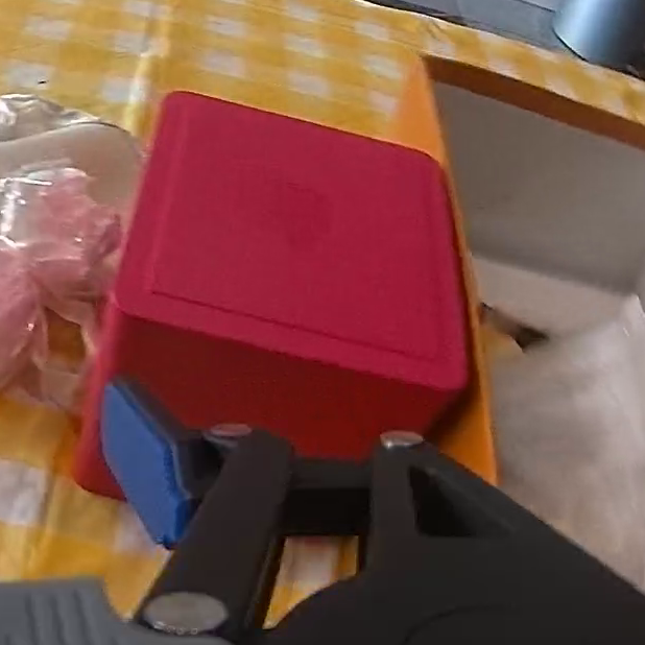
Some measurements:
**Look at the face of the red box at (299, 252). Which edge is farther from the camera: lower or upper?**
Upper.

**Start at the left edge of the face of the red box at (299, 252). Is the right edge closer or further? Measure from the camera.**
Further.

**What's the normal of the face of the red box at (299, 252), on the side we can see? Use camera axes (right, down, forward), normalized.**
[0.33, -0.60, -0.73]

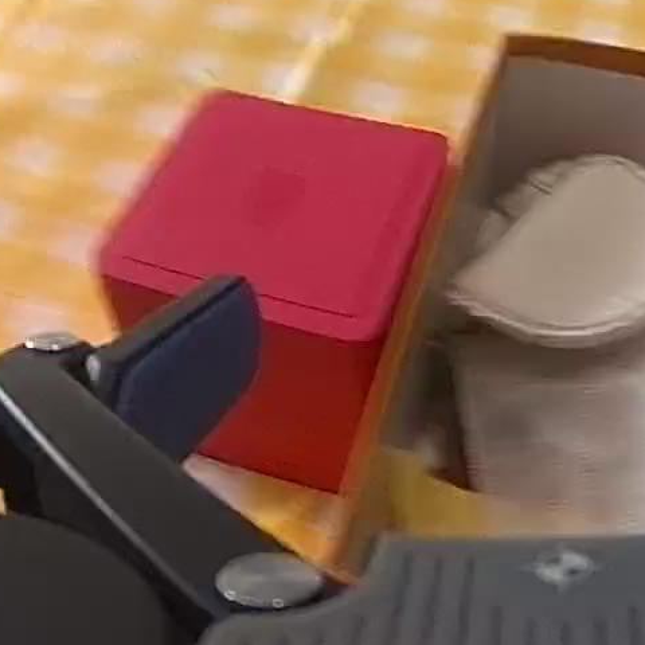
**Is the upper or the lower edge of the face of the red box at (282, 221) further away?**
Upper.

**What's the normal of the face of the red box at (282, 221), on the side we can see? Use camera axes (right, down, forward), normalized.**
[-0.07, -0.62, -0.78]

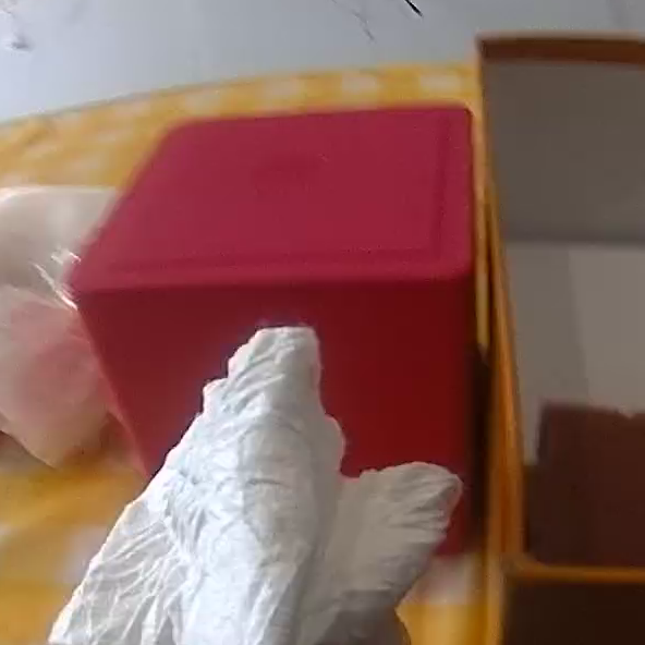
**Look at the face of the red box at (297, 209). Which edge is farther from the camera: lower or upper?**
Upper.

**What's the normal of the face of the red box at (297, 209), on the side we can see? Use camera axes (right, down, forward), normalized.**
[-0.13, -0.78, -0.61]

